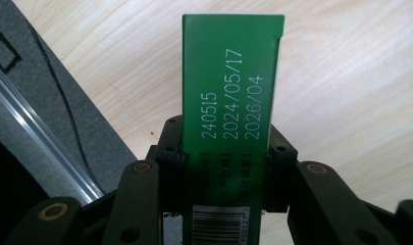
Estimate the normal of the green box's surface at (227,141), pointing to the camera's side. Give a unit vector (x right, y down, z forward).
[0.02, 0.23, -0.97]
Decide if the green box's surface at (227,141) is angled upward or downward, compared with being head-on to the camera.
downward
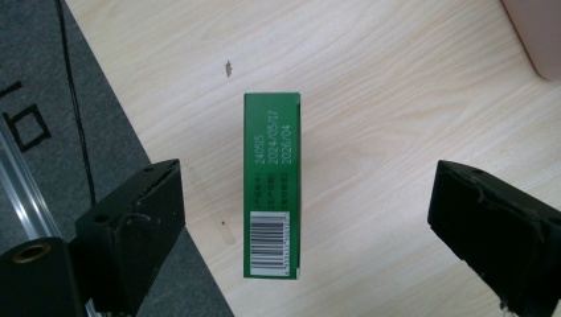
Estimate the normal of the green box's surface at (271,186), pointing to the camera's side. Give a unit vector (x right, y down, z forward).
[-0.04, 0.01, -1.00]
